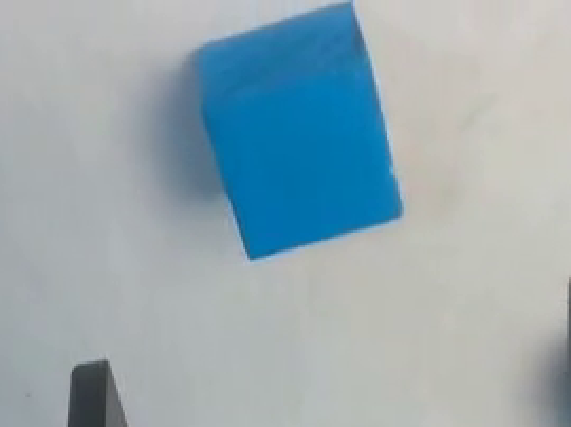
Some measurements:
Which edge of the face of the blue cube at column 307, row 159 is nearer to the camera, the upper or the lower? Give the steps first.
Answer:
Normal (right, down, forward): [0.02, 0.43, -0.90]
Result: the upper edge
